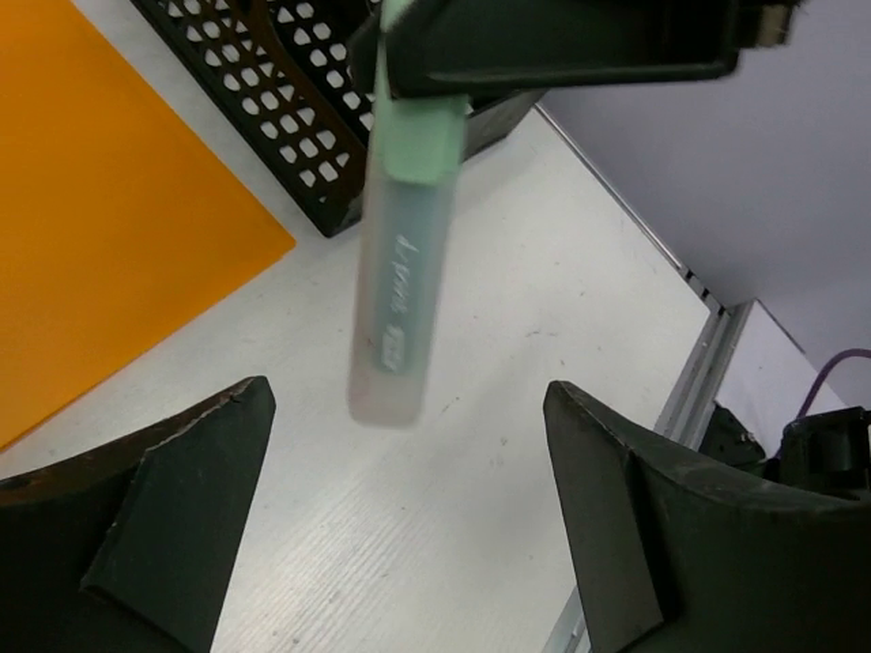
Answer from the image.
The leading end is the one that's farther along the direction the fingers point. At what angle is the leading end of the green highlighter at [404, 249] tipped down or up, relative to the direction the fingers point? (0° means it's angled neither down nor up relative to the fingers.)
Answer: Up by 63 deg.
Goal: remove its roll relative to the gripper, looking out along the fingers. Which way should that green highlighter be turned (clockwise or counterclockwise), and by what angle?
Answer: Turn it counterclockwise by 8 deg.
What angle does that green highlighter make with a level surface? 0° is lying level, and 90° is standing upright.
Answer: 46 deg.
